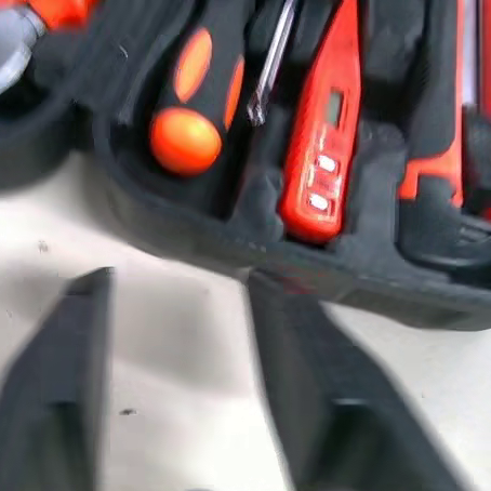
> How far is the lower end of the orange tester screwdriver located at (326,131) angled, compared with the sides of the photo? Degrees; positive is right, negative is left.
-10
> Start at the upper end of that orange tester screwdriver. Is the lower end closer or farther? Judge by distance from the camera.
Closer.
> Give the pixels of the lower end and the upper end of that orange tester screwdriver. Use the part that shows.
(306,242) and (349,0)
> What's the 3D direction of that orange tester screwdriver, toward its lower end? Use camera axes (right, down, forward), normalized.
[-0.20, 0.83, -0.51]
